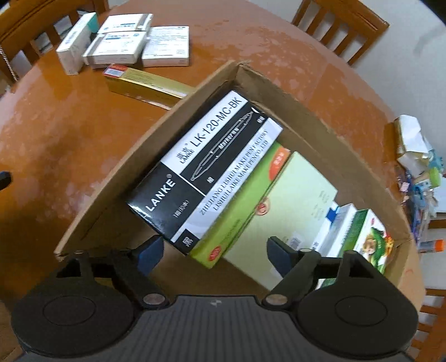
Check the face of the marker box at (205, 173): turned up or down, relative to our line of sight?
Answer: Up
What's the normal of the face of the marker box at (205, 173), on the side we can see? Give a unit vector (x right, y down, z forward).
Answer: [0.22, -0.27, -0.94]
